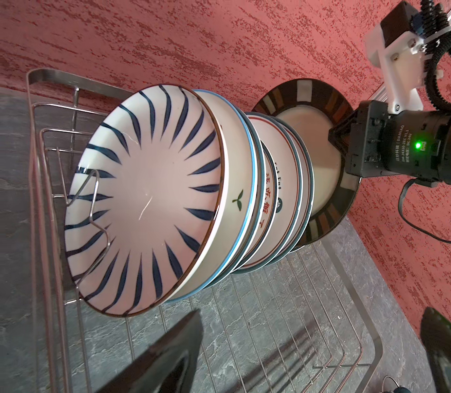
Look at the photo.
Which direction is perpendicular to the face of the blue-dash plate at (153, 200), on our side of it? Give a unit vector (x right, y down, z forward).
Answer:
x=-0.63, y=-0.19, z=-0.75
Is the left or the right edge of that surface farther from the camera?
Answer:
The left edge.
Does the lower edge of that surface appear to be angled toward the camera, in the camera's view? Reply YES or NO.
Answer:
YES
